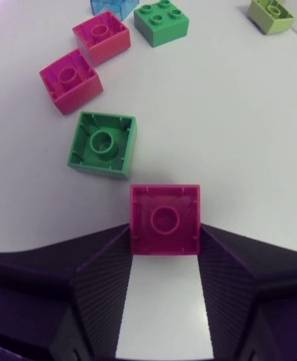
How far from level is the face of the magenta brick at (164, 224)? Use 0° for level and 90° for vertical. 3°
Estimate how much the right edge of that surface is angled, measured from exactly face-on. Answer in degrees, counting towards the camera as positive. 1
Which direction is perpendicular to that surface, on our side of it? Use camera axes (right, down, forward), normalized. x=-0.08, y=-0.15, z=-0.99
